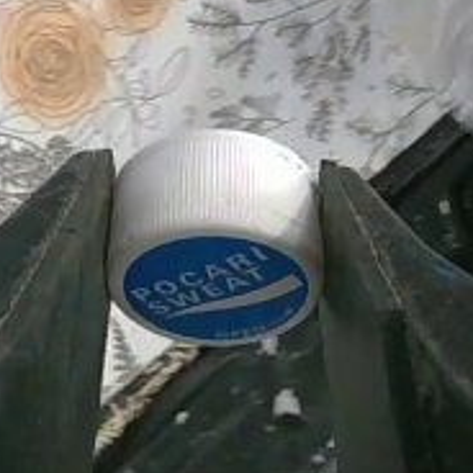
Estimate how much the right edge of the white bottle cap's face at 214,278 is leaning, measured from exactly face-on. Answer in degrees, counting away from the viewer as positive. -4
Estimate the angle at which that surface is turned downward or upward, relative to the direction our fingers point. Upward by 10°.
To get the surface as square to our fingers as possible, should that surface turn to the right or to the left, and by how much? Turn it to the right by 1°.
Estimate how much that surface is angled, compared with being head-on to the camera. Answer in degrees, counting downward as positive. 52
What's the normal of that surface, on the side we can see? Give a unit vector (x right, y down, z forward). x=-0.02, y=0.77, z=-0.64
